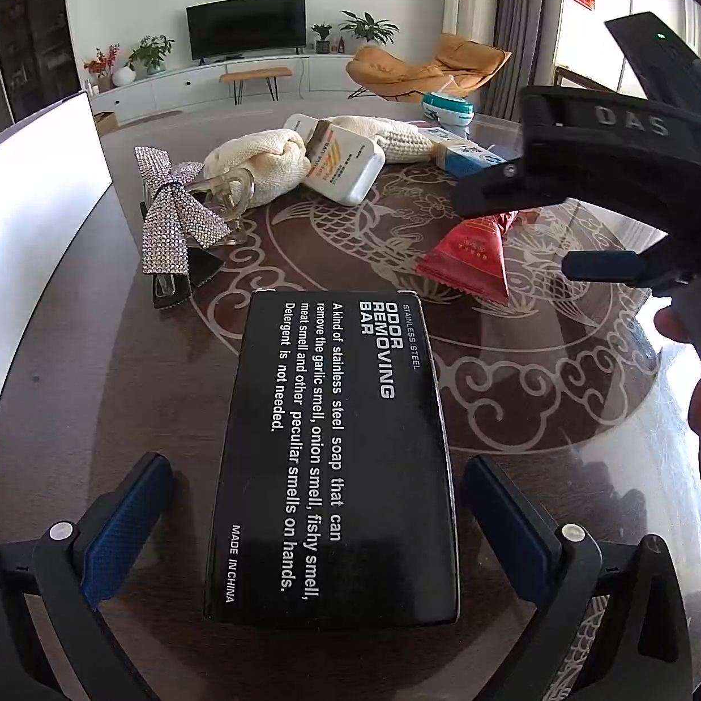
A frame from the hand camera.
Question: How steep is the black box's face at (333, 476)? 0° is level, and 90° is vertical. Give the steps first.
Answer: Normal (right, down, forward): (0.07, -0.60, -0.80)
Up: (0.08, -0.60, -0.80)
Result: 0 deg

